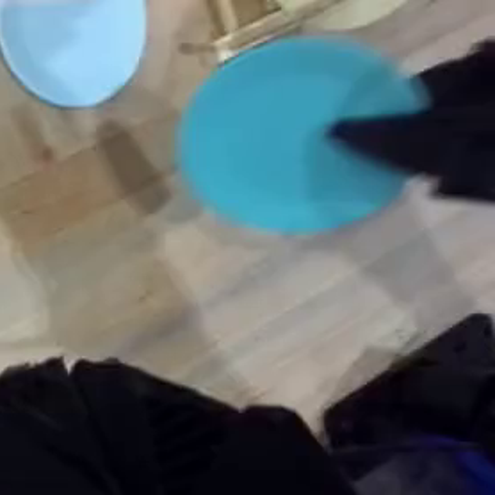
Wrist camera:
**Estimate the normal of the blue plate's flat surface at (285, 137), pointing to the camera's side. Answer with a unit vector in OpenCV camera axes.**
x=0.03, y=0.48, z=-0.88

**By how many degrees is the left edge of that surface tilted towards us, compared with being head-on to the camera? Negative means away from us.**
5

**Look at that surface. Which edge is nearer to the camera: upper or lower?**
upper

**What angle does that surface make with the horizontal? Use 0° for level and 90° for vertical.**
49°

